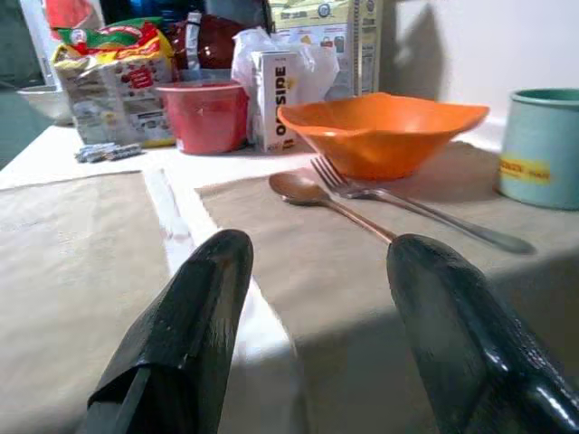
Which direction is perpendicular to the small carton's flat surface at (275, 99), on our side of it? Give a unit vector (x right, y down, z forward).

x=0.43, y=0.44, z=-0.79

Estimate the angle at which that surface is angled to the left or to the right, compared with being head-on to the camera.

24 degrees right

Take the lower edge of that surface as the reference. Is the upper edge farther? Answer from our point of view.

No

